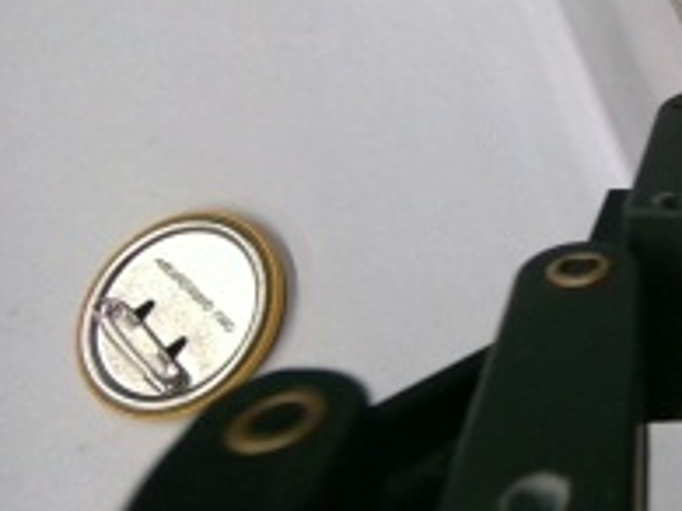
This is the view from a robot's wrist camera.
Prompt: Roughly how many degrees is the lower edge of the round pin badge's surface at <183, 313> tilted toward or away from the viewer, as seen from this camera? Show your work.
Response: Normal (right, down, forward): (-0.50, -0.19, -0.84)
Result: toward the viewer by 11 deg

